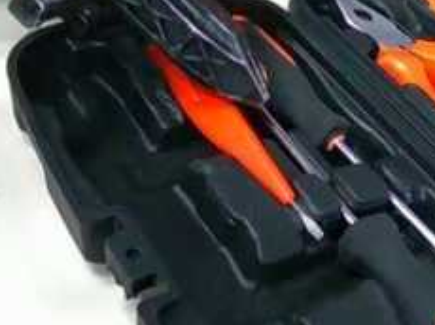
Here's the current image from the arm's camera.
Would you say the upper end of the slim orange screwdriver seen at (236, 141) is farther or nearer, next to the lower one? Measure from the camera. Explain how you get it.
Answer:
Ends: upper (147, 48); lower (326, 235)
Axis, lower to upper (right, down, forward): (-0.60, -0.66, 0.45)
Result: Farther.
